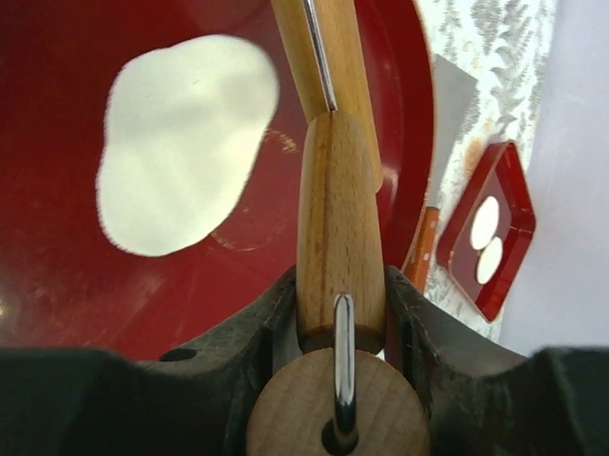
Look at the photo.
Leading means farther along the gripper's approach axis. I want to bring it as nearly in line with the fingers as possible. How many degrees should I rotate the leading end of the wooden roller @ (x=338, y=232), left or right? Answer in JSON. {"turn": "right", "degrees": 3}
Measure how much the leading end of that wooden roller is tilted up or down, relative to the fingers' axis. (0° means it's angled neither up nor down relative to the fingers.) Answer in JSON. {"direction": "down", "degrees": 1}
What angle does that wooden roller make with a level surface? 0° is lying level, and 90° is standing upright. 39 deg.
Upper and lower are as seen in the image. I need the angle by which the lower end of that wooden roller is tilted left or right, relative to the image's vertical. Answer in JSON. {"direction": "right", "degrees": 3}
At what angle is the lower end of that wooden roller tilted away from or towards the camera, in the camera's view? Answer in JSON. {"direction": "towards", "degrees": 44}
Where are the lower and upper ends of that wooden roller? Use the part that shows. (x=343, y=353) and (x=333, y=112)
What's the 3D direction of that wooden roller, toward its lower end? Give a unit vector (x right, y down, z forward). [-0.02, 0.76, -0.65]
